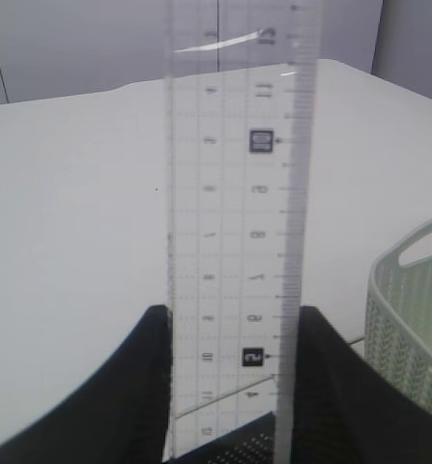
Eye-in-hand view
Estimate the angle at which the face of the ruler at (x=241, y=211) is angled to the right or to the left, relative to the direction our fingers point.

4° left

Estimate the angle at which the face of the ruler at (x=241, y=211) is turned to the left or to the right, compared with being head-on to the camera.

2° left

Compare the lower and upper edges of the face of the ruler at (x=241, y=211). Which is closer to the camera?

Upper

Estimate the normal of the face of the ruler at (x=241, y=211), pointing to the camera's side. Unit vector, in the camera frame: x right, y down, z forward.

[-0.08, 0.27, -0.96]

